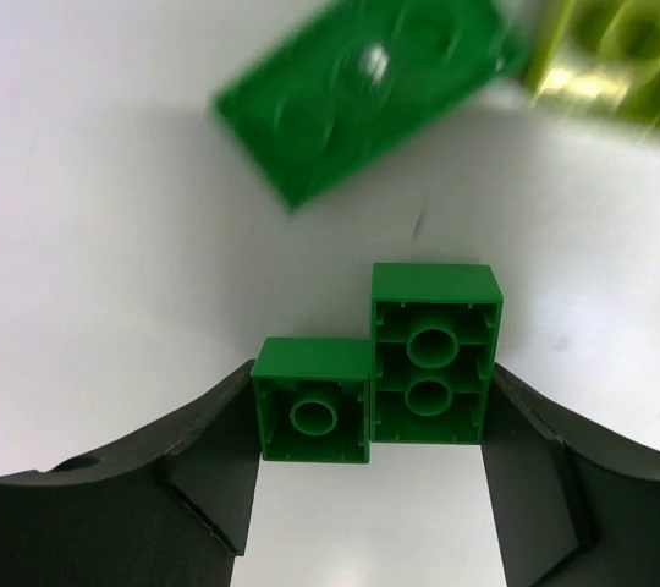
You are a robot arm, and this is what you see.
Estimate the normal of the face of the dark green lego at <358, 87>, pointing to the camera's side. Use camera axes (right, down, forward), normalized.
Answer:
[-0.19, 0.47, -0.86]
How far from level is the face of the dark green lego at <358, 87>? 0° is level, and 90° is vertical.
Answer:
2°.
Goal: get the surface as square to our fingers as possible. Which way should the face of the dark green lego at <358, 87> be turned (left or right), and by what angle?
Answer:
Turn it right by 7°.
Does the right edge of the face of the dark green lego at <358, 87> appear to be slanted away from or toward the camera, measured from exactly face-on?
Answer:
Toward.
